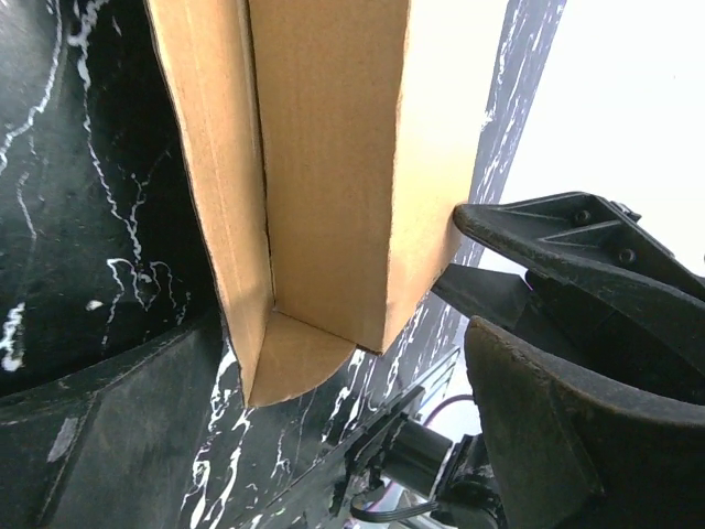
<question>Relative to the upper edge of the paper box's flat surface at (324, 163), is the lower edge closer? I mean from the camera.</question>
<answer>no</answer>
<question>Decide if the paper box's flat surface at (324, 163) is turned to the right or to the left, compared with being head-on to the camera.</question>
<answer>to the left</answer>
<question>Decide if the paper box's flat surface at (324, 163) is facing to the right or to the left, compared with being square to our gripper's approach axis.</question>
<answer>to the left</answer>
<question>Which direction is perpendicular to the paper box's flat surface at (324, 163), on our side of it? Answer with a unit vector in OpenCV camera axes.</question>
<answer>(-0.42, 0.54, -0.73)</answer>
